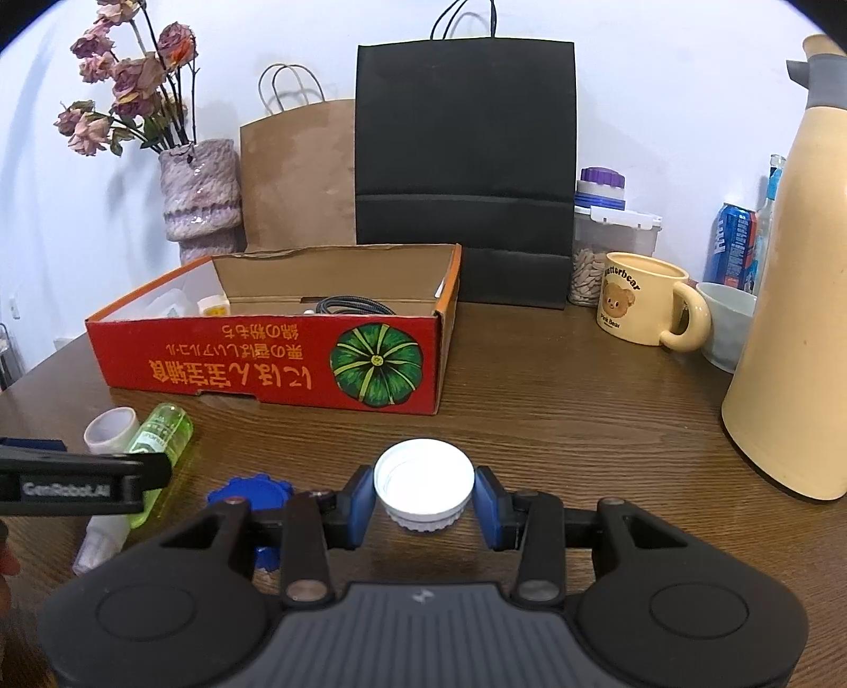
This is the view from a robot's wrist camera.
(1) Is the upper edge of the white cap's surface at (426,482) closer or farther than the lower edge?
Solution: Farther.
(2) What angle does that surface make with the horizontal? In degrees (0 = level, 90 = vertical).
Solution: 6°.
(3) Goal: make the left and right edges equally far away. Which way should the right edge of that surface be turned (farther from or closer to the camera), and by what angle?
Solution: Turn it closer to the camera by 4°.
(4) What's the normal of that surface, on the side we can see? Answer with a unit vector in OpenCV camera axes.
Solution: (0.05, -0.86, -0.51)
